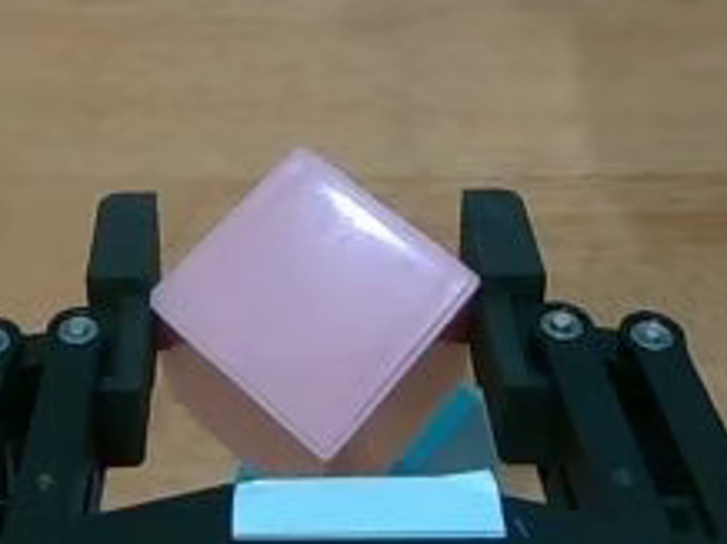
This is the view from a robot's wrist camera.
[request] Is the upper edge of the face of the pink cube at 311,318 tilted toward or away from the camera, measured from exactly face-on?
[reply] Away.
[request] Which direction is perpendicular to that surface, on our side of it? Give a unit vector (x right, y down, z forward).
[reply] [0.02, -0.44, -0.90]
